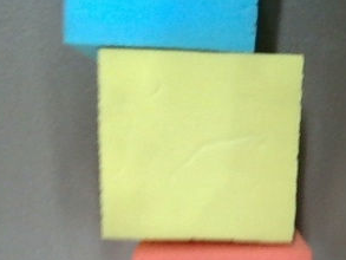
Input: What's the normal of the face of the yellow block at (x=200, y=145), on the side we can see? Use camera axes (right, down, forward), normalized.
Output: (-0.03, -0.01, -1.00)
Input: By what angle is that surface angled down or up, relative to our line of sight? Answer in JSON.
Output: {"direction": "down", "degrees": 2}
